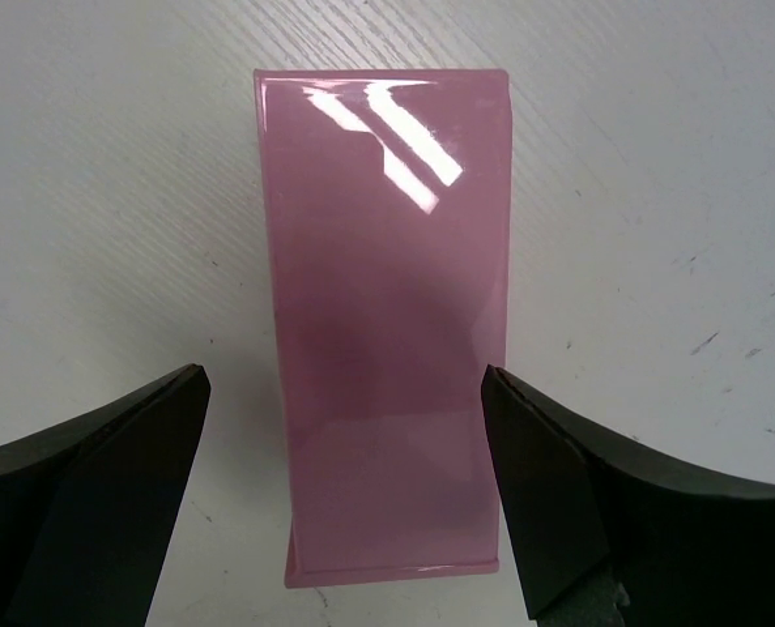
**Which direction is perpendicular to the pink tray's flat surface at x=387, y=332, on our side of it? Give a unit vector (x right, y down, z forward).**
[0.09, 0.26, -0.96]

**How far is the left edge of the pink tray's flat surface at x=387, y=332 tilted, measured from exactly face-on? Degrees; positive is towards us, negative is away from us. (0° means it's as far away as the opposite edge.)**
5

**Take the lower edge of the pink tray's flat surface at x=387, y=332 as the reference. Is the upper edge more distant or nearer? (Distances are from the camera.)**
Nearer.

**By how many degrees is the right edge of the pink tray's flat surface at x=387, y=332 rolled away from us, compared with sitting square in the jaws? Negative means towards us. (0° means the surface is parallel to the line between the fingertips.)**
3

